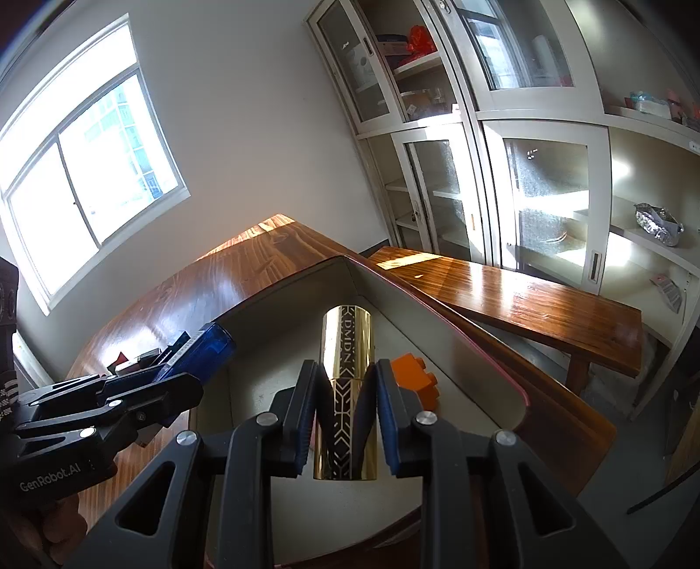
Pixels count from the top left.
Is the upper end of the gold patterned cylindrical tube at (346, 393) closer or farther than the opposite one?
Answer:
farther
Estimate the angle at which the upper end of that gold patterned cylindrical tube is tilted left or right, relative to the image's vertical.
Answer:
3 deg right
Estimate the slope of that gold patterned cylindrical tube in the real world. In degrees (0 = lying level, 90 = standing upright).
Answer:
17 deg
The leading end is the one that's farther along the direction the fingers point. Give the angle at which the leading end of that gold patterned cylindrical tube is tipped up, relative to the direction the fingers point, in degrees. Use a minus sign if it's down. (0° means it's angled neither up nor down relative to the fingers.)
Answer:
37
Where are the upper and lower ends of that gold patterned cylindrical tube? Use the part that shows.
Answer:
(350, 305) and (341, 480)
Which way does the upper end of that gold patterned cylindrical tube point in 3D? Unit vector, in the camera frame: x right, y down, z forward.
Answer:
(0.03, -0.75, 0.66)
